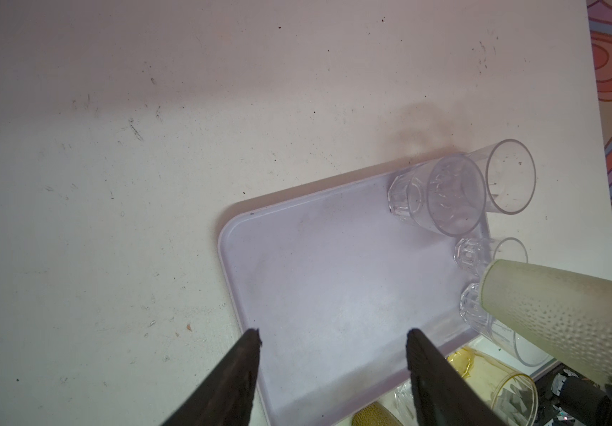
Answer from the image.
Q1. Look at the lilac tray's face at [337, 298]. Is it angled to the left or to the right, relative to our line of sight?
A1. Right

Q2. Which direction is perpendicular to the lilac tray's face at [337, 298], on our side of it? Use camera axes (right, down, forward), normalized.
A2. [0.22, 0.03, -0.98]

